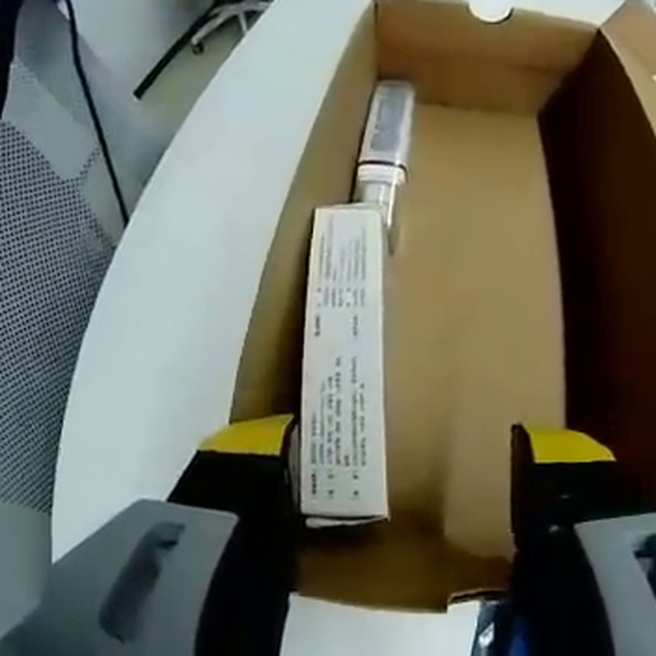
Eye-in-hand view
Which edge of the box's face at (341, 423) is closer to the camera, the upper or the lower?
Lower.
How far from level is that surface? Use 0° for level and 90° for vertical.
6 deg.
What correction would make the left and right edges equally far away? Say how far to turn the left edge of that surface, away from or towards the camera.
Turn it towards the camera by 7 deg.
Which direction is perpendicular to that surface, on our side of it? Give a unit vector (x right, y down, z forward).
(-0.15, -0.42, -0.90)
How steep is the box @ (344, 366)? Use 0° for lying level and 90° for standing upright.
3 deg.
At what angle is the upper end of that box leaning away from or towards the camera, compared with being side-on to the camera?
Away by 20 deg.
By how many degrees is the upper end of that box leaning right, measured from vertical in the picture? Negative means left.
0
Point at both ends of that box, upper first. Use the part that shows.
(349, 205) and (346, 525)
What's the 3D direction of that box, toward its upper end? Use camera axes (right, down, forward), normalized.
(0.04, -0.93, 0.38)
